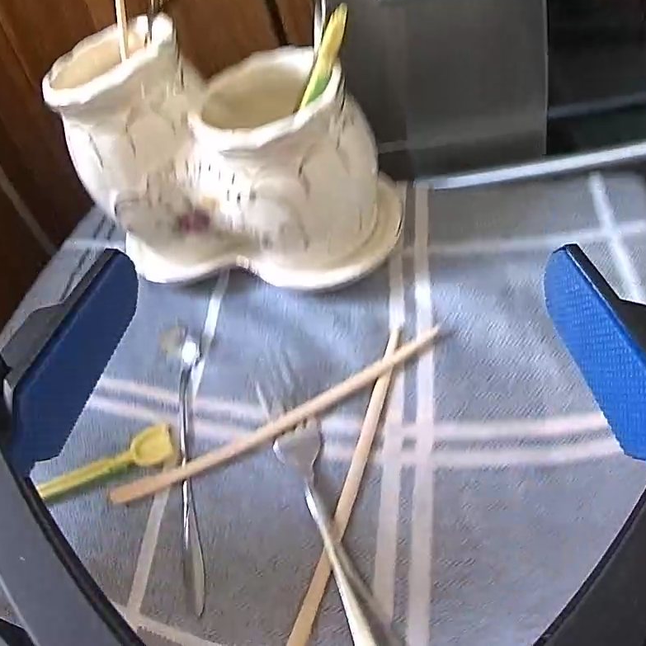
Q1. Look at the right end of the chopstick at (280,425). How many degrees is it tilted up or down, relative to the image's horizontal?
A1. 28° up

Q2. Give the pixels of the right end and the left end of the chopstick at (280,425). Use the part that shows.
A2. (441,328) and (110,501)

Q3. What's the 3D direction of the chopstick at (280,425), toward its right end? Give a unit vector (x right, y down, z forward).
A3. [0.86, -0.51, 0.09]

